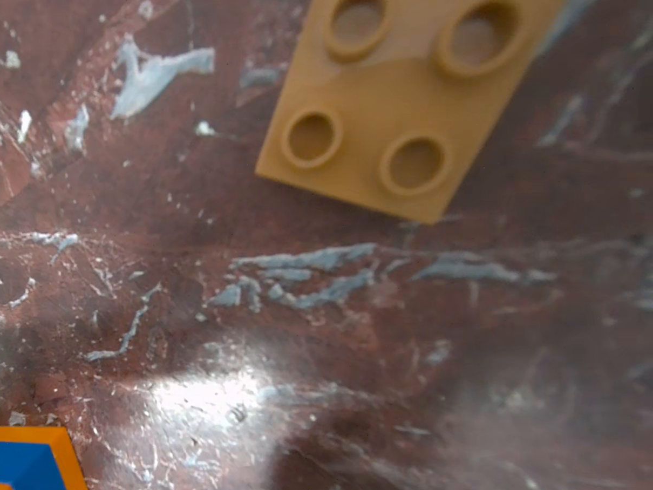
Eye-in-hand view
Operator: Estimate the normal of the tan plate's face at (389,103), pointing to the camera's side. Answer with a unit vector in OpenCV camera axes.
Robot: x=-0.06, y=0.21, z=-0.98
